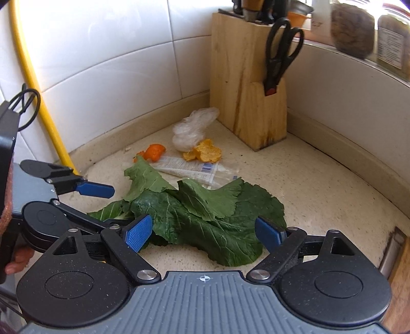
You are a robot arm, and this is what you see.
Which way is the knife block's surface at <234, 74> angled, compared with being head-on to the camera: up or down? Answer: down
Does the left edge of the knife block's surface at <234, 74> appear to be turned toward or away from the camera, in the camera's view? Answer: away
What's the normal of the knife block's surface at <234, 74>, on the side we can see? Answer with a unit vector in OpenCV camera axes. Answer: (-0.86, 0.40, -0.31)
